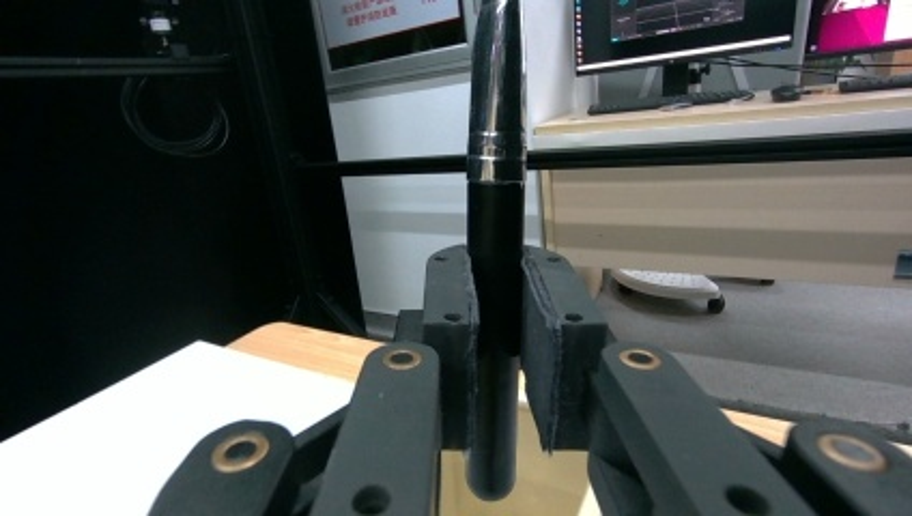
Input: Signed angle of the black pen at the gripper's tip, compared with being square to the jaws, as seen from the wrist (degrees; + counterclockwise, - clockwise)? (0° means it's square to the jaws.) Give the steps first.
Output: Ends: upper (498,0); lower (496,498)
Axis, lower to upper (right, down, forward): (-0.01, -0.99, -0.16)
Fingers: (-0.01, -0.31, 0.95)
Result: 1
